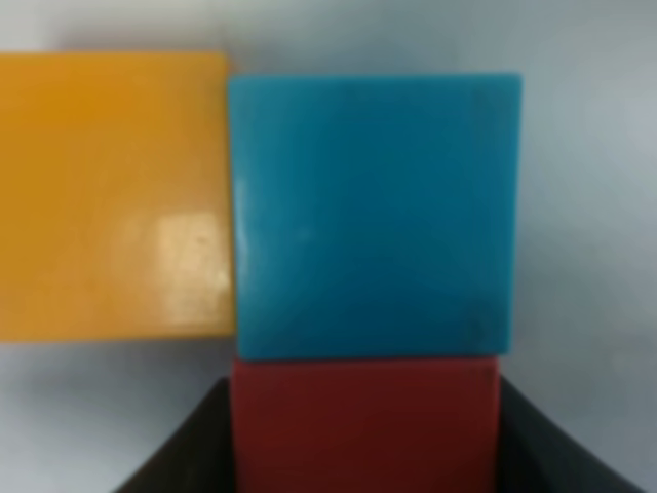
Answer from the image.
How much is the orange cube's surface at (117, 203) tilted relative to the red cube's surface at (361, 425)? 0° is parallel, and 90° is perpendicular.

2 degrees.

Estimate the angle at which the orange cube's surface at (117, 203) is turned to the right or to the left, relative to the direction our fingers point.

0 degrees.

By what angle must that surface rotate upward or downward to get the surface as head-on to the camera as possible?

Turn it up by 5 degrees.

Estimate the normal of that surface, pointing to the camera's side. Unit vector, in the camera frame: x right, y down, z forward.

[0.04, 0.15, -0.99]

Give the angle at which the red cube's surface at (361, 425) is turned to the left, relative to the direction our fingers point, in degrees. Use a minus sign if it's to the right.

0

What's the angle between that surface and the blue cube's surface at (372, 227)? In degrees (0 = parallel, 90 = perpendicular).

0 degrees.

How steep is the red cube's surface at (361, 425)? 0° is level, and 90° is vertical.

1 degree.

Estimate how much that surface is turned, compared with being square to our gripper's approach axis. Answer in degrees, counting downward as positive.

-12

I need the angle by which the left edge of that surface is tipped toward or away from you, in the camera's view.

Toward by 5 degrees.

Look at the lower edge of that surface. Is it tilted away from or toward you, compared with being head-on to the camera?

Away.

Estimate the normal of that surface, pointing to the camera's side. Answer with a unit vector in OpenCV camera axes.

[0.03, 0.18, -0.98]

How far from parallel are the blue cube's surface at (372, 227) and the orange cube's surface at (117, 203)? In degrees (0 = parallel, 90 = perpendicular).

2 degrees.

